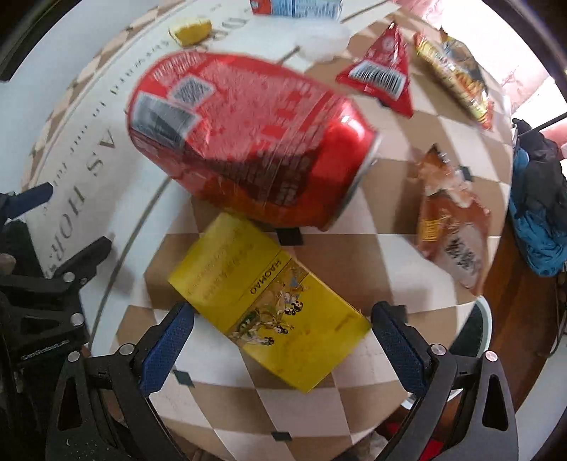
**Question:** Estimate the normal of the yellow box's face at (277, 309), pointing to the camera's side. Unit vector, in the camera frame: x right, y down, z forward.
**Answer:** [-0.05, -0.13, -0.99]

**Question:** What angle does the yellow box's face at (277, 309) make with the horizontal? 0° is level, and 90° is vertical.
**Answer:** 1 deg.

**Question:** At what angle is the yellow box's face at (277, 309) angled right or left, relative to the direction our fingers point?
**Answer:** Left by 4 deg.

